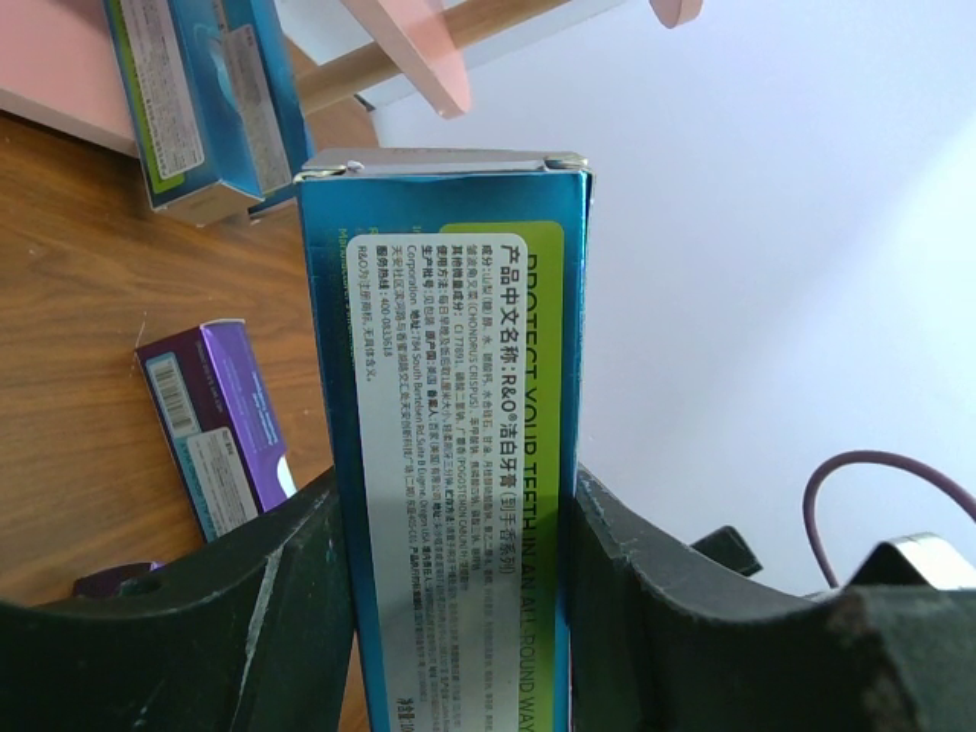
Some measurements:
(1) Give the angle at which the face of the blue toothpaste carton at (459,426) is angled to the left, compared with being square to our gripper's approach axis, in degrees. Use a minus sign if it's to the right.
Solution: 0
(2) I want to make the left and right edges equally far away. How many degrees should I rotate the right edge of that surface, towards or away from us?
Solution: Turn it 3 degrees away from us
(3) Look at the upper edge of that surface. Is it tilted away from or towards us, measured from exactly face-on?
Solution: Towards us
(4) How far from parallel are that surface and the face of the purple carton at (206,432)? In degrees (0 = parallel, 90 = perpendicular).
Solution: 17 degrees
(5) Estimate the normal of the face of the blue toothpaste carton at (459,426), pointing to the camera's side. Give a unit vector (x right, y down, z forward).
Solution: (-0.01, 0.31, -0.95)
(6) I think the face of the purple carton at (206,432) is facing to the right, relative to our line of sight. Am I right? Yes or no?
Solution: No
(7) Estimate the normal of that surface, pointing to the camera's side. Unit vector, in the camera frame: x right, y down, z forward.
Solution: (-0.24, 0.14, -0.96)
